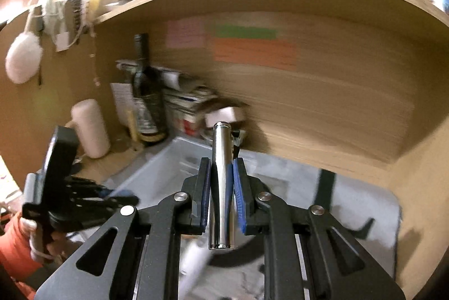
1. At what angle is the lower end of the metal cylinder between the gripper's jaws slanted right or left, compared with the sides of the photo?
Left by 1°
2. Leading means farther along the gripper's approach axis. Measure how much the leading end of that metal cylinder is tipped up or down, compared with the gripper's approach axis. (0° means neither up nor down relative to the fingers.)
Up by 31°
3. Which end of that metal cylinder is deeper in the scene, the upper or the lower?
Upper
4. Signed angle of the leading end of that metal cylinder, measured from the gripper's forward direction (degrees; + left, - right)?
-1
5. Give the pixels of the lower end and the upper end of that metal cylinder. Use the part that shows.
(221, 249) and (223, 121)
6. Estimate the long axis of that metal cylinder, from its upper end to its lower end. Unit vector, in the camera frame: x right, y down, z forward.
x=0.00, y=0.82, z=-0.57
